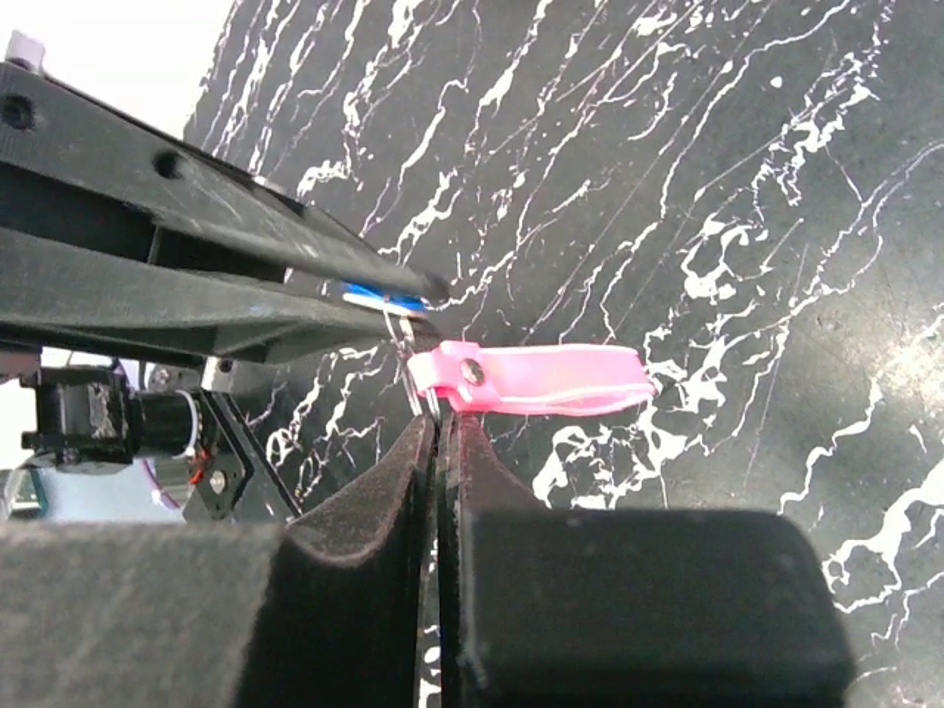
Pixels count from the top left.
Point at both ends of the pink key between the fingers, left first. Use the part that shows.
column 407, row 375 and column 654, row 384
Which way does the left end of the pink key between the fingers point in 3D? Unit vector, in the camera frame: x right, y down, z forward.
x=-0.81, y=-0.05, z=-0.58
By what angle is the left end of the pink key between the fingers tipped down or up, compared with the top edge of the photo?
Up by 2 deg.
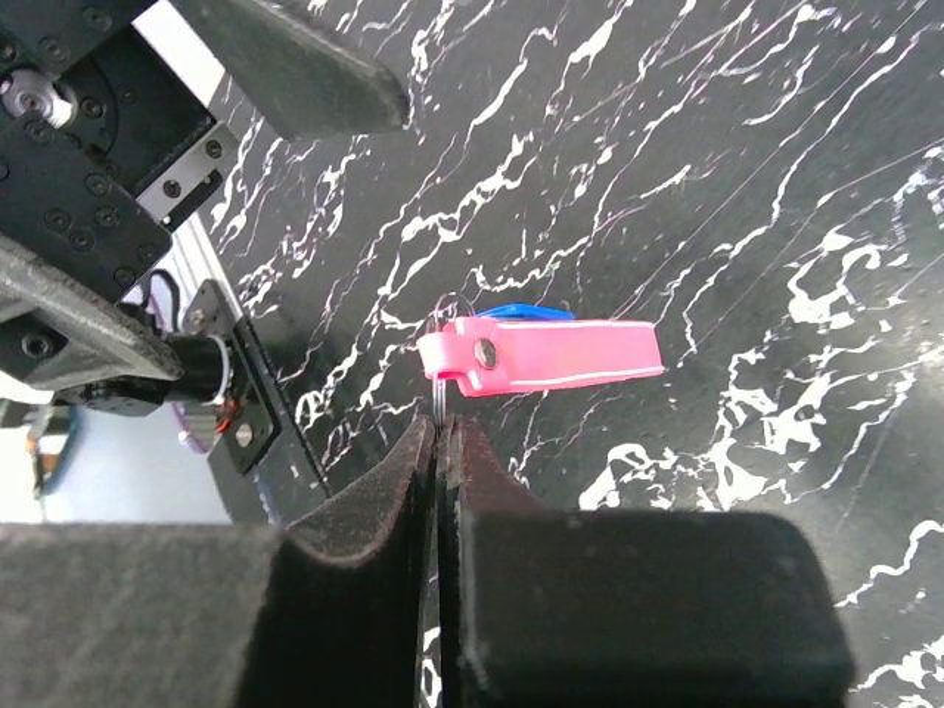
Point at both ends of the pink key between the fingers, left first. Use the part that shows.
column 419, row 359 and column 662, row 350
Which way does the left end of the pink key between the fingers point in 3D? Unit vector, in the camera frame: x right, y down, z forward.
x=-0.75, y=0.02, z=-0.66
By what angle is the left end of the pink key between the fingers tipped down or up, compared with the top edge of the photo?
Down by 2 deg.
